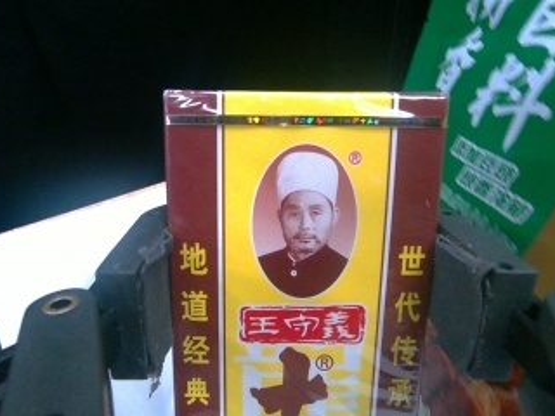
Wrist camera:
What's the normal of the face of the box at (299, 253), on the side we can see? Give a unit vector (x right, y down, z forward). x=0.04, y=0.16, z=-0.99
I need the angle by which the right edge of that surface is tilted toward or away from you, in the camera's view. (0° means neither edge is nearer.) 6 degrees away
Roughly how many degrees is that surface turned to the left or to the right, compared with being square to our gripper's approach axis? 0 degrees
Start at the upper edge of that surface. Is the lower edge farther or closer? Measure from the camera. farther
